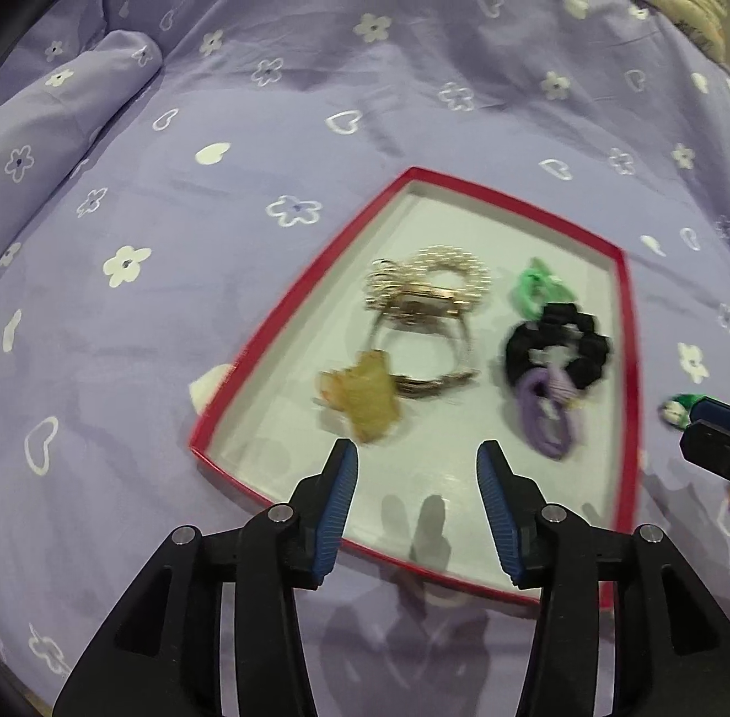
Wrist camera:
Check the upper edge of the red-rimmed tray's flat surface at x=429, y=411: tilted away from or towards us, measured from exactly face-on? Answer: Away from us.
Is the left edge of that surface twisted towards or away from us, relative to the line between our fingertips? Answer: Towards us.
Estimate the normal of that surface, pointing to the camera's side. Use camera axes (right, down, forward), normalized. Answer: (0.03, -0.52, -0.85)
